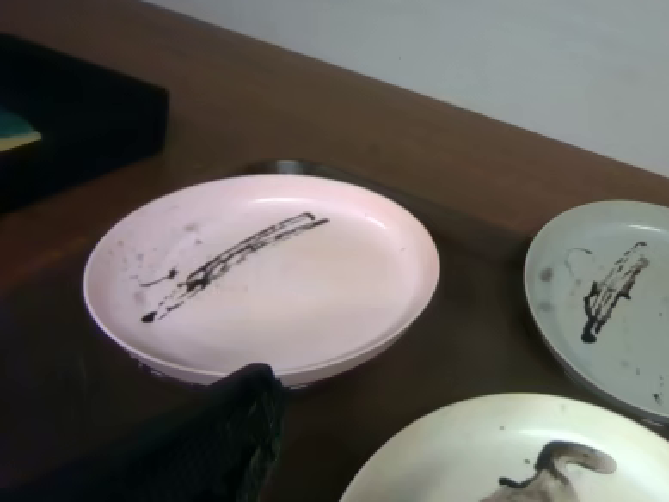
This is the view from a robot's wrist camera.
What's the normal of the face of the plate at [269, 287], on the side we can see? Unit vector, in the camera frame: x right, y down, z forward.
[0.05, -0.79, -0.61]

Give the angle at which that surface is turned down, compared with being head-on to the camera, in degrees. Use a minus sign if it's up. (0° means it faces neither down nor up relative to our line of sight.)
-49

